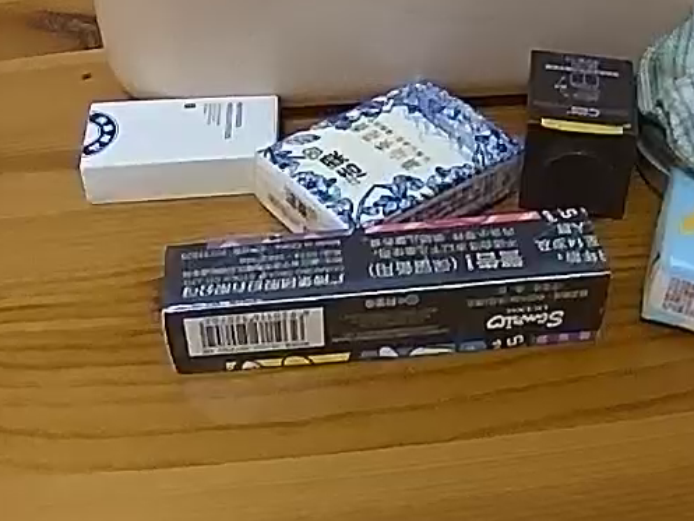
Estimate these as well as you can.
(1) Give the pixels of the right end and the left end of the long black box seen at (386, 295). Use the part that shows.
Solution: (610, 274) and (161, 315)
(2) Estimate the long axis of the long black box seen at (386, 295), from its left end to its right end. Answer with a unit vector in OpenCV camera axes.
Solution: [0.99, -0.09, 0.06]
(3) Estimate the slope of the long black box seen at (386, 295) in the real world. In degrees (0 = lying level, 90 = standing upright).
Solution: 0°
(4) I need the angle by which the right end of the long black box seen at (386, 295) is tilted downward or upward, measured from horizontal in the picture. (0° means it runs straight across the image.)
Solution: up by 5°
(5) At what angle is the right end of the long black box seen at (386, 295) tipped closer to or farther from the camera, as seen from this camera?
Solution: farther by 6°
